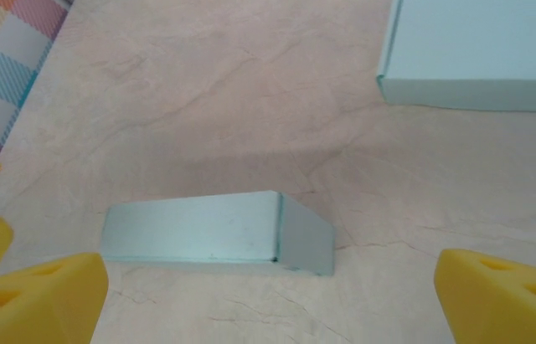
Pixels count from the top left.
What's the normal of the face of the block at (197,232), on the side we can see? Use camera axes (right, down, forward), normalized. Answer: (-0.45, -0.32, -0.83)
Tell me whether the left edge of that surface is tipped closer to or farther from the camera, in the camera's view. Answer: Farther.
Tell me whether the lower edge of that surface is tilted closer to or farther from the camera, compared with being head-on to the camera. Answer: Closer.
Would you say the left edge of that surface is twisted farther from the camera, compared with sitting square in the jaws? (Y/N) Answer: Y
